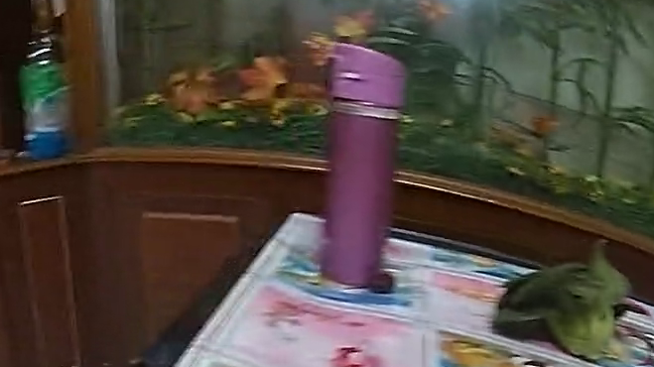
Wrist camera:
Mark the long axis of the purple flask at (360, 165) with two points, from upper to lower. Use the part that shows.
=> (367, 45) and (349, 286)
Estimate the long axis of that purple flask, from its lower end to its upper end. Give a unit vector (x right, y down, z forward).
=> x=0.08, y=-0.98, z=-0.19
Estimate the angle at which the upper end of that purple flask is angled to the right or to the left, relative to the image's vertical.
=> Right by 4°.
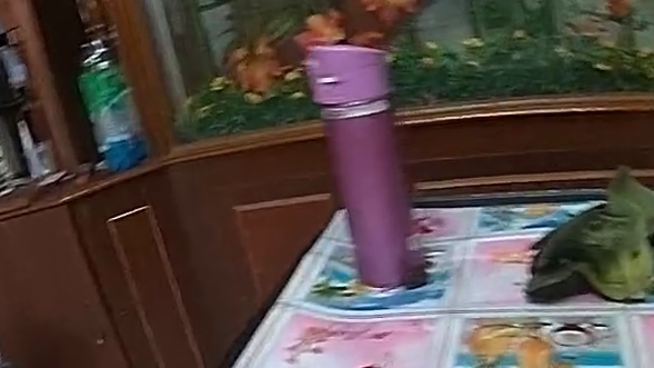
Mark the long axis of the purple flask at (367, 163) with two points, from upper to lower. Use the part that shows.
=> (339, 40) and (393, 288)
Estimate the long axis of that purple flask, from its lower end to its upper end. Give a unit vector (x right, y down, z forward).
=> x=-0.22, y=-0.94, z=-0.28
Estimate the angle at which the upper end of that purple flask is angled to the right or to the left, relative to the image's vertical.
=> Left by 12°.
